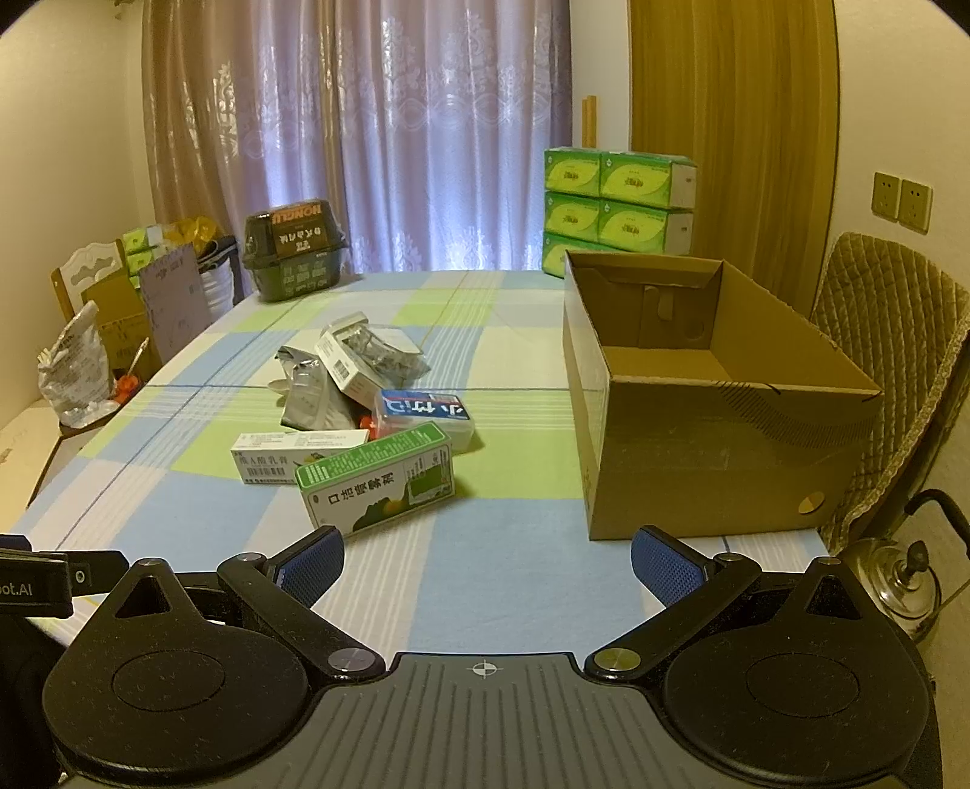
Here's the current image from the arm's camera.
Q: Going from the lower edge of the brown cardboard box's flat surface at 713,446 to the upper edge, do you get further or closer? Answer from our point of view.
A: closer
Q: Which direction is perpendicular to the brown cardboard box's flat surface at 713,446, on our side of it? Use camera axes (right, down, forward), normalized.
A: x=-0.10, y=0.51, z=-0.86
